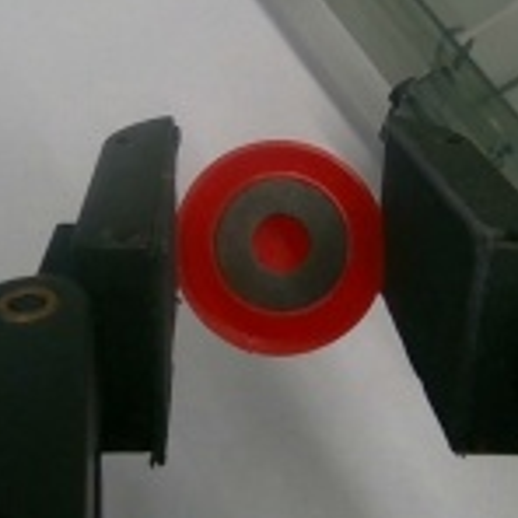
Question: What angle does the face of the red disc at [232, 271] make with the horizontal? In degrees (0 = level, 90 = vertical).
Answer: 17°.

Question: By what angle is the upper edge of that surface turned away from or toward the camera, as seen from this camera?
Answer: 1° toward.

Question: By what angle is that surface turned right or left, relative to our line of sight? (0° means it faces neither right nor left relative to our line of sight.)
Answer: 6° right.

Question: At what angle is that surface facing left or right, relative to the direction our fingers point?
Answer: 4° right.

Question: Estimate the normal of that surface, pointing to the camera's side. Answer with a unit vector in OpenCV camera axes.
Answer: x=0.13, y=0.01, z=-0.99

